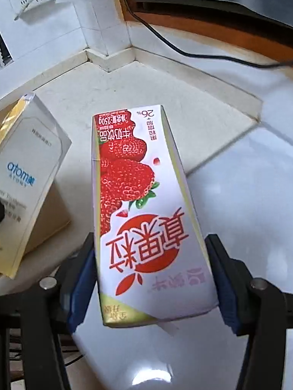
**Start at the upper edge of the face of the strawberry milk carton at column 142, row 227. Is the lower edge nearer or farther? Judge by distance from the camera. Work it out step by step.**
Normal (right, down, forward): (-0.08, -0.51, -0.86)
Result: nearer

